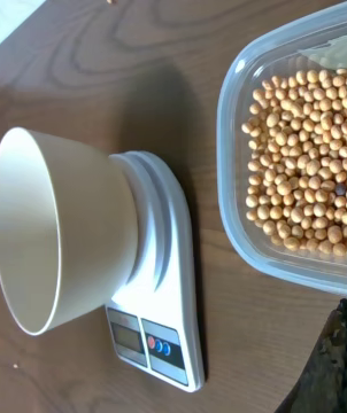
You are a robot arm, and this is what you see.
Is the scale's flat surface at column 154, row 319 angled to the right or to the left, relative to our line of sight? Left
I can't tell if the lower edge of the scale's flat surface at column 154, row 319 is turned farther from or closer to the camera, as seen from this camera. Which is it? Farther
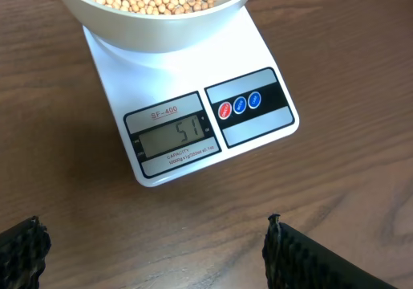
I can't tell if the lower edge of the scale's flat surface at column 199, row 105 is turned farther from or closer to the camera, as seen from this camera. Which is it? Closer
